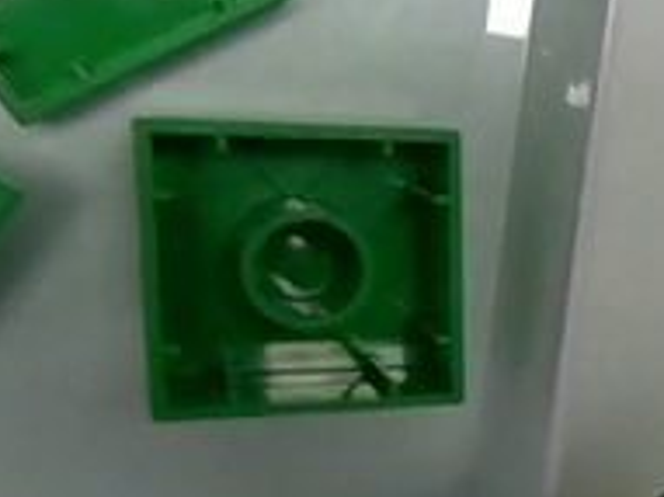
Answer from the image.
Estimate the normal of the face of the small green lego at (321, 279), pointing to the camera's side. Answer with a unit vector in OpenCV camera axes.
(0.12, 0.08, -0.99)
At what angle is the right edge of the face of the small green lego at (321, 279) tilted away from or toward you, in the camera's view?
7° away
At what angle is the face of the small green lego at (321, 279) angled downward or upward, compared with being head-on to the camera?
5° down
